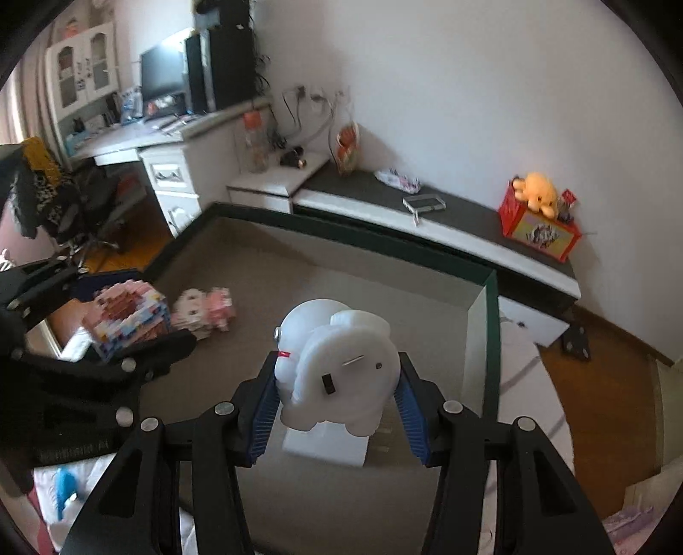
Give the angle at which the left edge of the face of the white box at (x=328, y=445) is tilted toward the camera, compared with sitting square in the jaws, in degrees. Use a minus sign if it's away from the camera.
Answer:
1
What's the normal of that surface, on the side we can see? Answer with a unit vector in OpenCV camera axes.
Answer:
[0.03, -0.64, -0.77]
